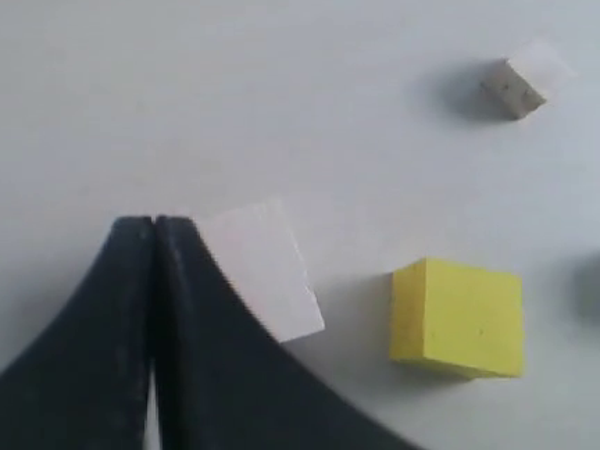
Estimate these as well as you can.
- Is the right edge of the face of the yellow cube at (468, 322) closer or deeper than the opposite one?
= Deeper
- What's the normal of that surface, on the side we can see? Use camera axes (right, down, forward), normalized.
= (0.24, -0.20, -0.95)
